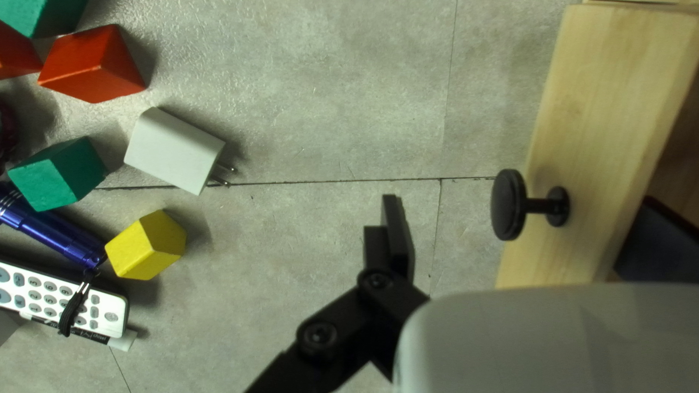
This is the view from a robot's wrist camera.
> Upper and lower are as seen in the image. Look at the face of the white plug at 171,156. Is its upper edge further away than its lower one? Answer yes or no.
No.
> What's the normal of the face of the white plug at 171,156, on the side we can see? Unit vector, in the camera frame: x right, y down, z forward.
[0.02, 0.47, -0.88]
